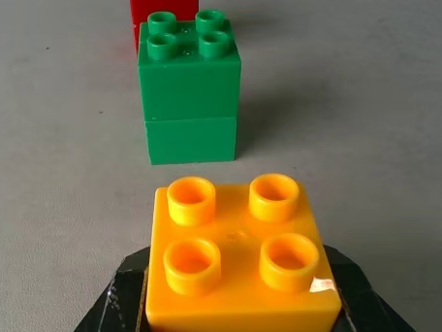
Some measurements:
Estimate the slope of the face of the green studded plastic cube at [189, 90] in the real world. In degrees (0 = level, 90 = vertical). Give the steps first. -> Normal (right, down, forward): [0.09, 0.60, -0.79]
Up: [0.02, -0.74, -0.67]
Result: 85 degrees
